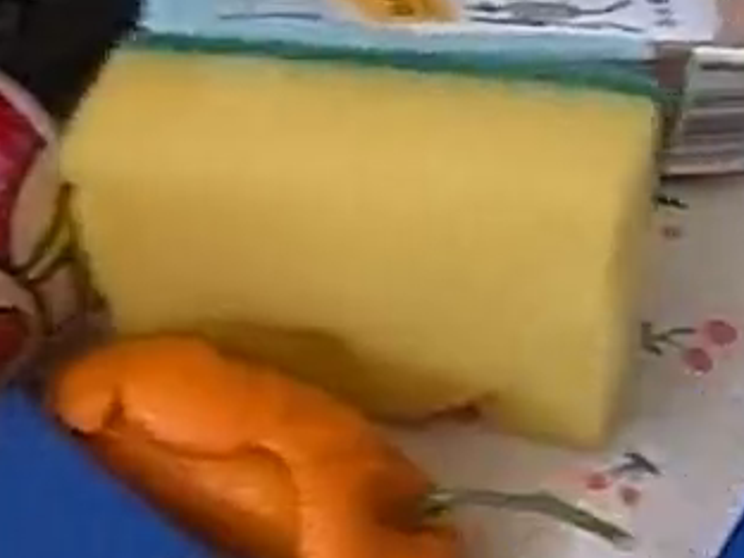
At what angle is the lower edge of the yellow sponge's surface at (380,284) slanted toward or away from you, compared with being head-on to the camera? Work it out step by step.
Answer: Normal (right, down, forward): x=-0.21, y=0.72, z=-0.67
Result: away from me by 47°
